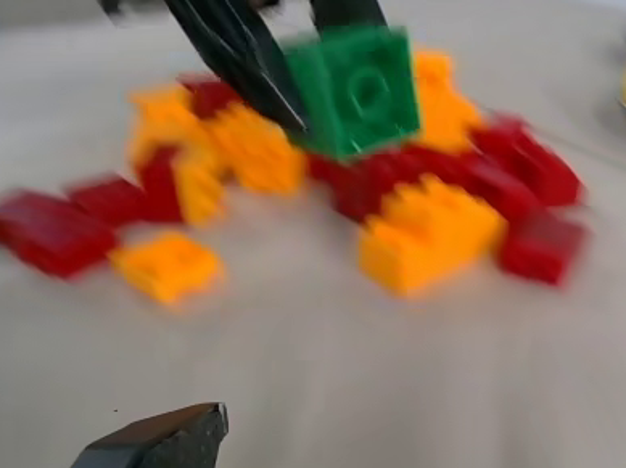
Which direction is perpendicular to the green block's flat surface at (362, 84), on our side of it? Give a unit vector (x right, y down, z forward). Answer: [0.30, 0.20, -0.93]
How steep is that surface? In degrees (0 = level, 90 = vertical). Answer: 76 degrees.
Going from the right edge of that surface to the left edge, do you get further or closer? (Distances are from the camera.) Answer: Closer.
